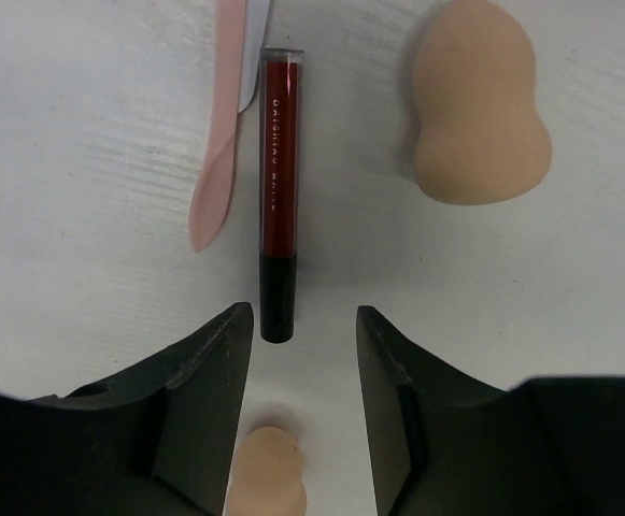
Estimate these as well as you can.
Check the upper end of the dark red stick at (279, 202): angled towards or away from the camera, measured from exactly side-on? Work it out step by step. Ends: upper (281, 48); lower (277, 343)
Axis, lower to upper (right, down, forward): x=0.05, y=-0.90, z=-0.42
Result: towards the camera
